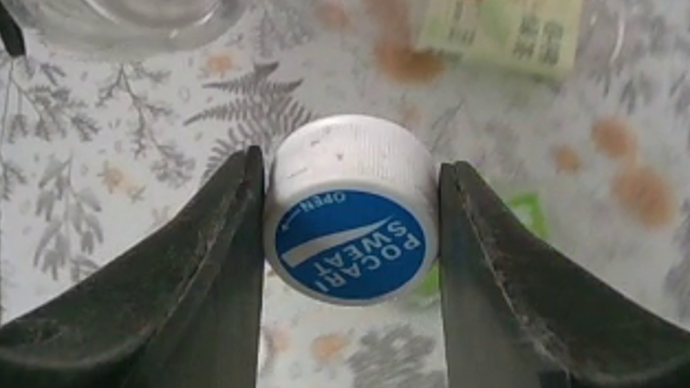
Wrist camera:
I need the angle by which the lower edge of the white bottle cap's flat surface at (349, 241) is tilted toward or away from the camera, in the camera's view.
41° away
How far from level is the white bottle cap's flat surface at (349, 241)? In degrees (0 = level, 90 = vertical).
61°
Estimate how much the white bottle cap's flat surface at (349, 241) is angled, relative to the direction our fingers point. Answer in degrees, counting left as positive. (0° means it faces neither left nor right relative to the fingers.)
1
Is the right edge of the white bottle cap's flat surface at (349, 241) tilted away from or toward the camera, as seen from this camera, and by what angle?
3° toward
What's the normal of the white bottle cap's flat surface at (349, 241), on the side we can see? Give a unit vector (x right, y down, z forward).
x=-0.04, y=0.62, z=-0.78
